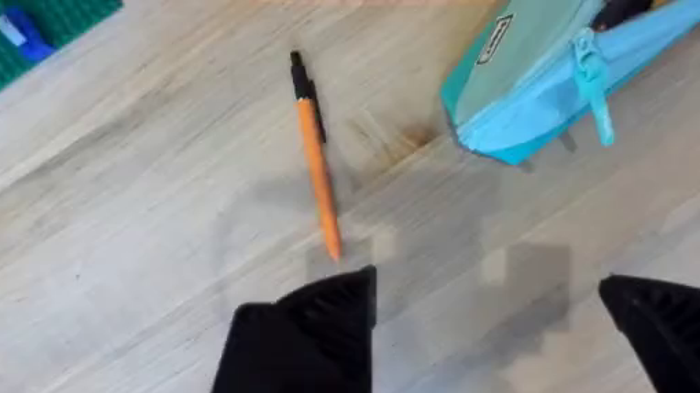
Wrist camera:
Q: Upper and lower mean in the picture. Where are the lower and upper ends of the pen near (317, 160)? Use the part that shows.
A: (335, 260) and (297, 50)
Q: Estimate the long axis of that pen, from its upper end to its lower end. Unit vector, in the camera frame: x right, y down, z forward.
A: x=0.17, y=0.98, z=-0.05
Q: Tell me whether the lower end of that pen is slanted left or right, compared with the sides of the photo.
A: Right
